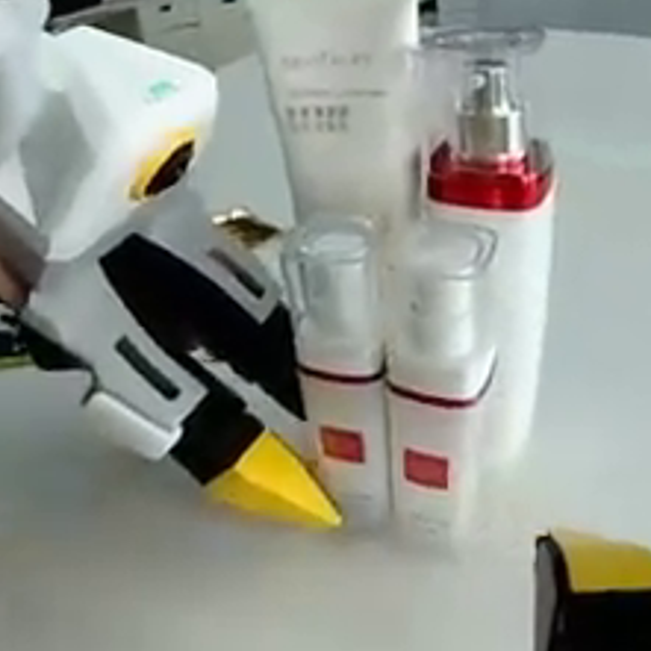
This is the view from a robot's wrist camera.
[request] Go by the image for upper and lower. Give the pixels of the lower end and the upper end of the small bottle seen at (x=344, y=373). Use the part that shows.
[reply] (x=360, y=528) and (x=326, y=217)
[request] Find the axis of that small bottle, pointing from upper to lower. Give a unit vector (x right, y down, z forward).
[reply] x=0.11, y=0.85, z=0.52
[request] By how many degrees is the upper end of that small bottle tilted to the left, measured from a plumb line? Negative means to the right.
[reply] -1
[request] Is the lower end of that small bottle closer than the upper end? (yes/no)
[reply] No.
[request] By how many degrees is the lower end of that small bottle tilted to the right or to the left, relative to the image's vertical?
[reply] 6 deg right.
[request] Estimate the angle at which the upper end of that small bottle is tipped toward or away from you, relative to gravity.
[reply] 5 deg away.
